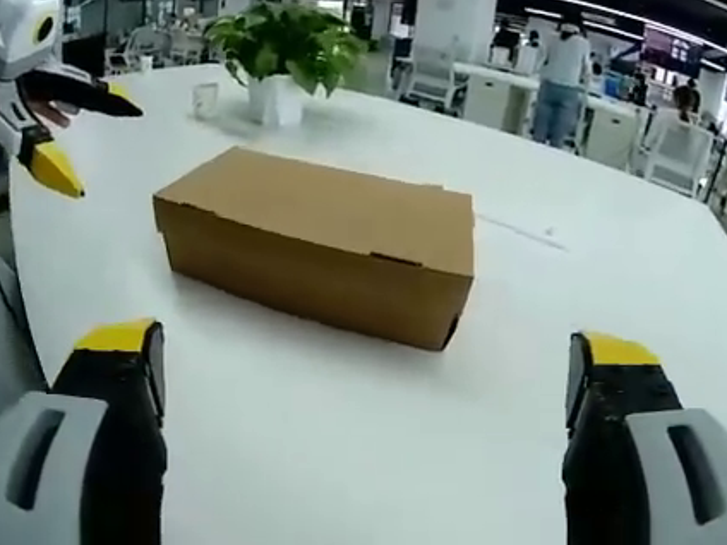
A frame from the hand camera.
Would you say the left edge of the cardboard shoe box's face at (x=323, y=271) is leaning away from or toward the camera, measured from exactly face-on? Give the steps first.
Normal (right, down, forward): x=-0.24, y=0.60, z=-0.76
Result: away

